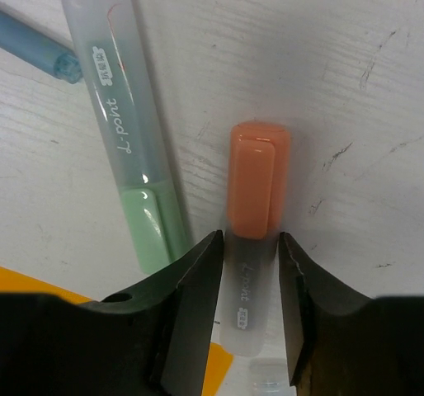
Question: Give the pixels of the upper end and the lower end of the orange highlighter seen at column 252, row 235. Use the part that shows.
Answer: column 261, row 122 and column 242, row 355

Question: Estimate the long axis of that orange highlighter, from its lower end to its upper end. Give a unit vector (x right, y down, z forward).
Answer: x=0.01, y=-0.89, z=-0.46

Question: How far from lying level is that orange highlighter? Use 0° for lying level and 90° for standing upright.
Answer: 4°

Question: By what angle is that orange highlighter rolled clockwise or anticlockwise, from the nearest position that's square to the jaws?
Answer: clockwise by 5°

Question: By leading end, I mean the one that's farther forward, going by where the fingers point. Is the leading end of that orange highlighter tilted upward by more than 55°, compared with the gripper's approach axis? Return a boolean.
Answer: true

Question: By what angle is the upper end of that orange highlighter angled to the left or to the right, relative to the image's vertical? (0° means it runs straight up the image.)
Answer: to the right by 5°

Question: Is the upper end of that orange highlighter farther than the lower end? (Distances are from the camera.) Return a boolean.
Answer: false

